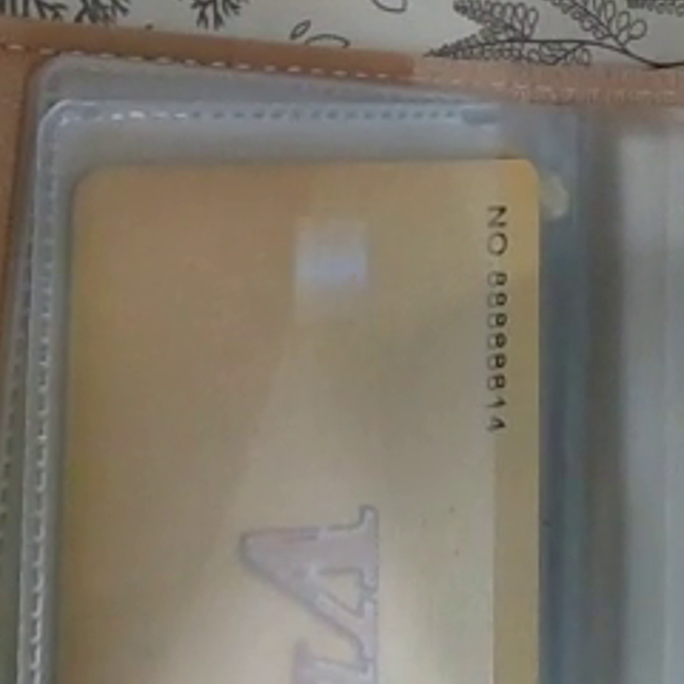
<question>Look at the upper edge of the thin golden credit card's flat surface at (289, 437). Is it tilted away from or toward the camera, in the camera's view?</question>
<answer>toward the camera</answer>
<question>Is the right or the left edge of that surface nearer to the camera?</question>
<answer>the left edge</answer>
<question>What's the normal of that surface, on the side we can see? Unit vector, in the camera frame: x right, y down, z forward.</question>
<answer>[0.24, 0.24, -0.94]</answer>
